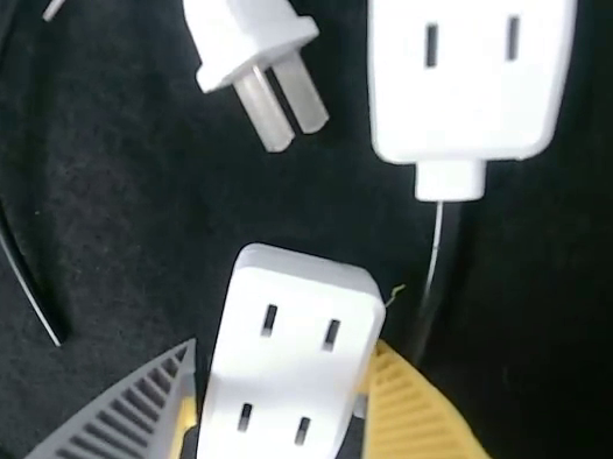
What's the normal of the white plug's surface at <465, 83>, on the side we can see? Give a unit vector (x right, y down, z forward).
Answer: [-0.10, 0.25, -0.96]
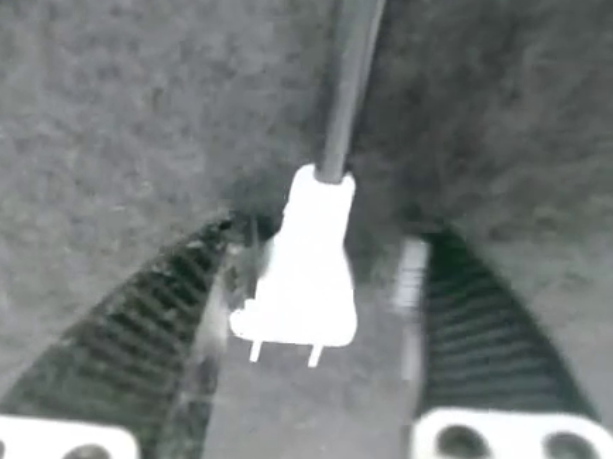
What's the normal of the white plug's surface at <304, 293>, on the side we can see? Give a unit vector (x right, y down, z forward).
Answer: [-0.10, 0.57, -0.81]
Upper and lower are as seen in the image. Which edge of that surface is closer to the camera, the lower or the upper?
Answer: Upper.
